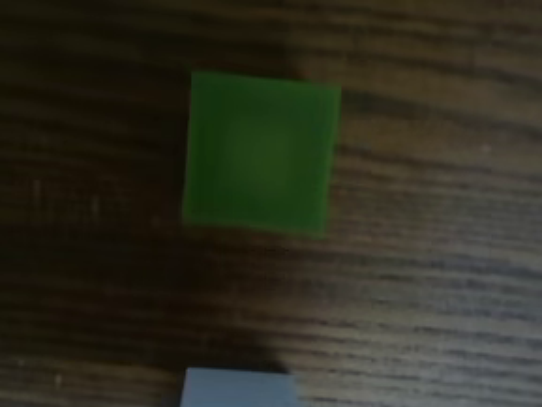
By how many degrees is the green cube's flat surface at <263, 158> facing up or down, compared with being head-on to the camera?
down by 3°
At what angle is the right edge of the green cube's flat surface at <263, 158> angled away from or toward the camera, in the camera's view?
away by 3°
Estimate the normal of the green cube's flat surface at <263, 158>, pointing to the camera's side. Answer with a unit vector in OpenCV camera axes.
(0.07, 0.12, -0.99)
